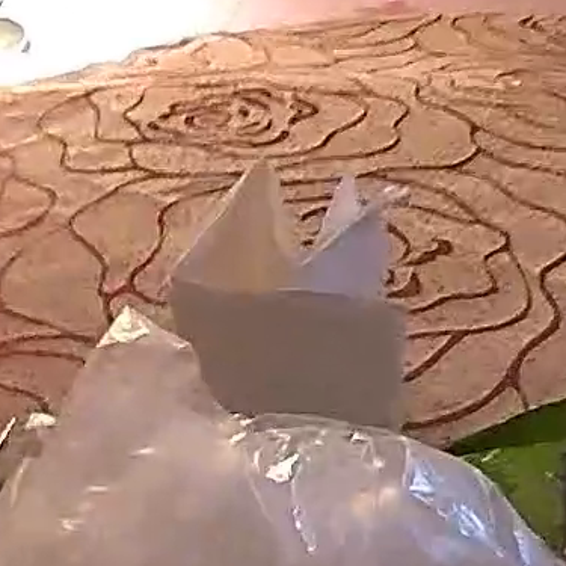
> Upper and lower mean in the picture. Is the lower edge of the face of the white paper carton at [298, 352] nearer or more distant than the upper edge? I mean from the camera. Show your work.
Normal (right, down, forward): x=-0.21, y=0.53, z=-0.82
Result: more distant
